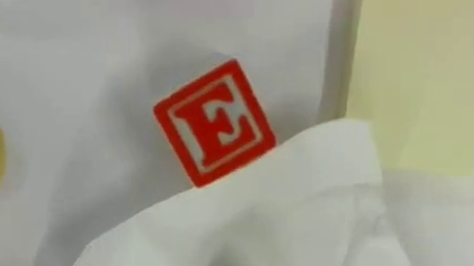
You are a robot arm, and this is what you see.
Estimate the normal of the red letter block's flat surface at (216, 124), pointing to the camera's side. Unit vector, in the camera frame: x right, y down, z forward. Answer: x=0.09, y=0.15, z=-0.98
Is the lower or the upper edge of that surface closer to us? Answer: upper
